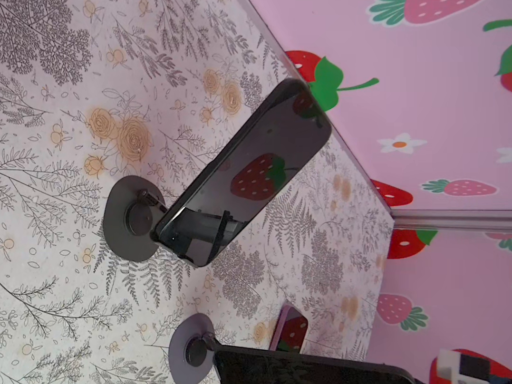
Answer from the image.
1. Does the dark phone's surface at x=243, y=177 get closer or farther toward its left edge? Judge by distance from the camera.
closer
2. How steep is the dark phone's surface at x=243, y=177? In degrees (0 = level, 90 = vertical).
31°
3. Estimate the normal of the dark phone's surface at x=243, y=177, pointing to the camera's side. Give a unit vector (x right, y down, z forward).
x=0.59, y=0.44, z=-0.68
